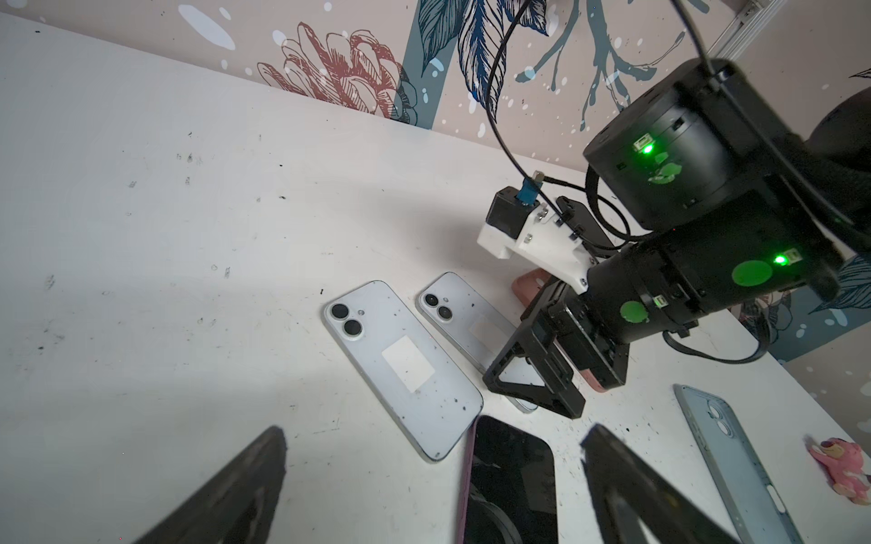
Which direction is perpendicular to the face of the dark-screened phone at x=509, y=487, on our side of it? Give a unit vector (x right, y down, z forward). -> x=0.37, y=-0.63, z=-0.69
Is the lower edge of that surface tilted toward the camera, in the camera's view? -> Yep.
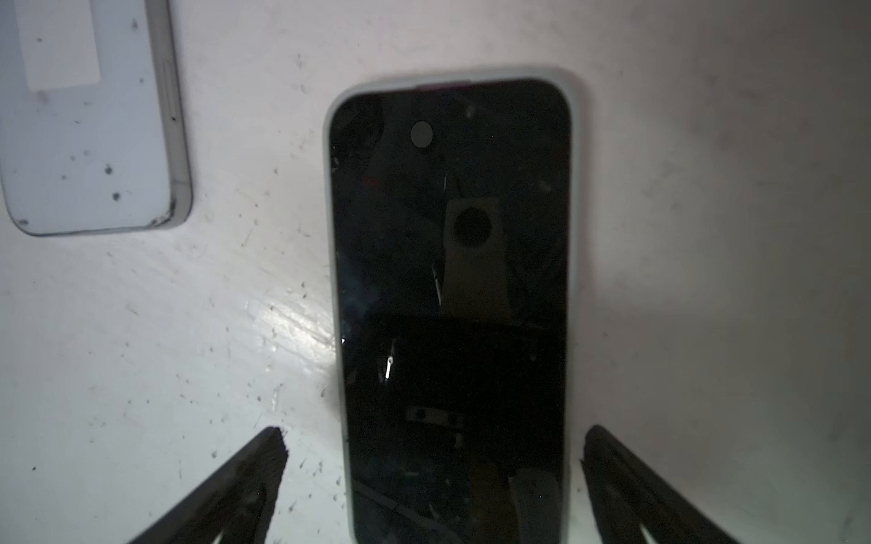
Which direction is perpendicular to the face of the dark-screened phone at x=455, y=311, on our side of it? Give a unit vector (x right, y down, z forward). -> x=-0.12, y=0.15, z=-0.98
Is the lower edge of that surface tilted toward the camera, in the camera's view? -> Nope.
